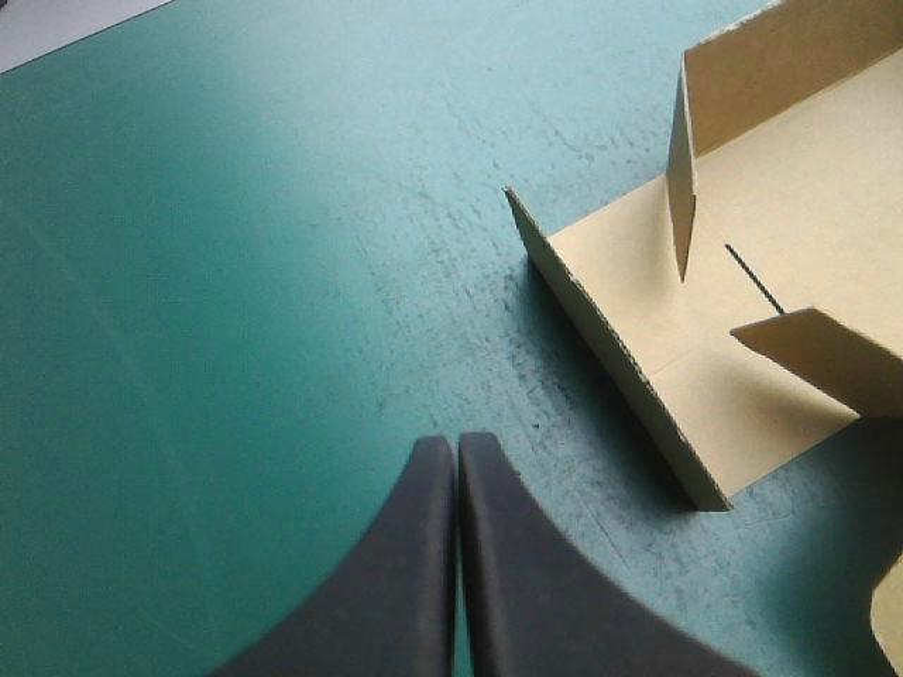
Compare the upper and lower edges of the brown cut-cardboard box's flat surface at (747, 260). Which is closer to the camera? lower
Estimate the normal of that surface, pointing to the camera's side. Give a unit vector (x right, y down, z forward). [-0.11, -0.32, -0.94]
